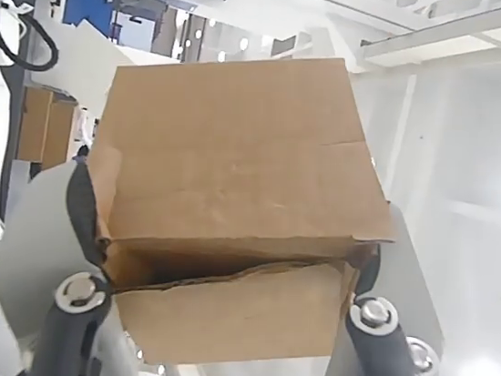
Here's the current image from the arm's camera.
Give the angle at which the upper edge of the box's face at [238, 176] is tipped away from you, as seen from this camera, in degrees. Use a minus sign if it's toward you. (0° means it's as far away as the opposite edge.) 40
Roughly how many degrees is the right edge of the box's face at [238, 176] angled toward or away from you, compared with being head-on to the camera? 1° toward
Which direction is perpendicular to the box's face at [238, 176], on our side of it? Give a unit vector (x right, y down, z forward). x=0.01, y=-0.62, z=-0.78
